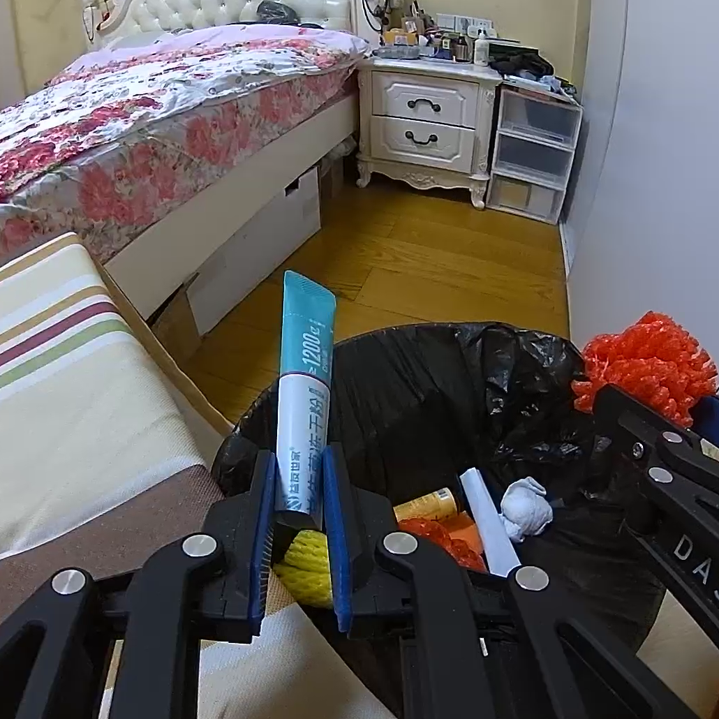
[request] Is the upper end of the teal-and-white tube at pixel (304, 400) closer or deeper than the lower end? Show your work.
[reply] Ends: upper (311, 272); lower (297, 528)
Axis, lower to upper (right, down, forward): x=-0.03, y=-0.78, z=0.63
Result: deeper
